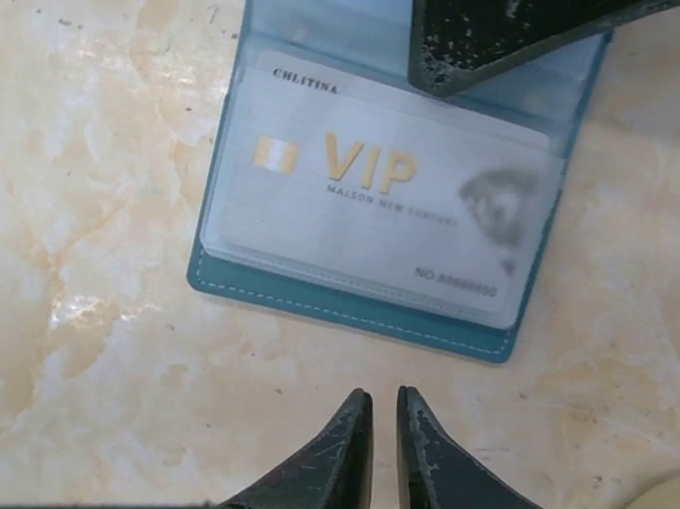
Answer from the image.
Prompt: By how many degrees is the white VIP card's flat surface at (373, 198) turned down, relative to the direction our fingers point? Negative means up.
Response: -39

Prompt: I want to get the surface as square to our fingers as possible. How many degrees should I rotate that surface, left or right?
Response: Turn it 4 degrees left

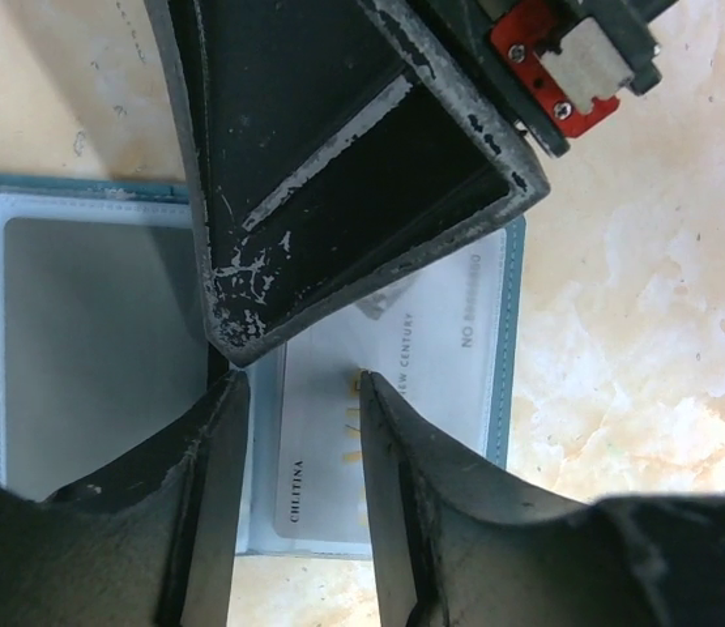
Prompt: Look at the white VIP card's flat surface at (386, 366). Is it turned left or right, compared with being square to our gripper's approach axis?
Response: Right

